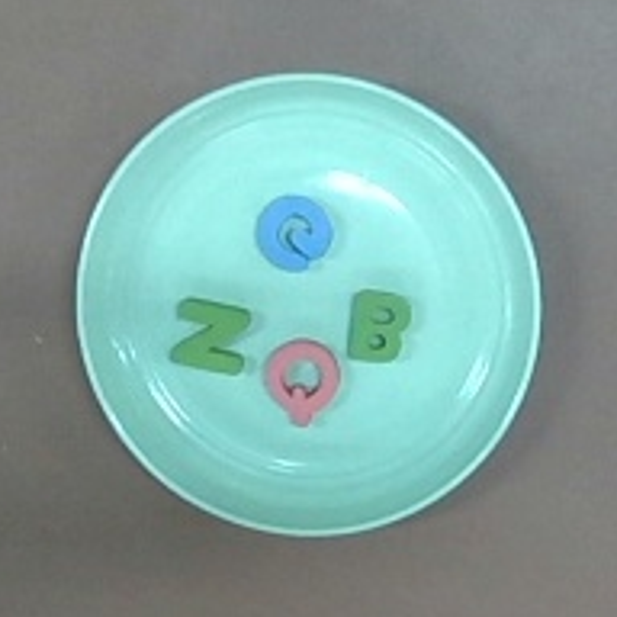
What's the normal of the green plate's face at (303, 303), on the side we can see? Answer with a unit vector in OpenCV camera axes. (-0.08, 0.11, -0.99)
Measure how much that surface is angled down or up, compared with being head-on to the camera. Down by 6°.
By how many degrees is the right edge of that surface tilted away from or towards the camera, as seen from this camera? Towards the camera by 5°.
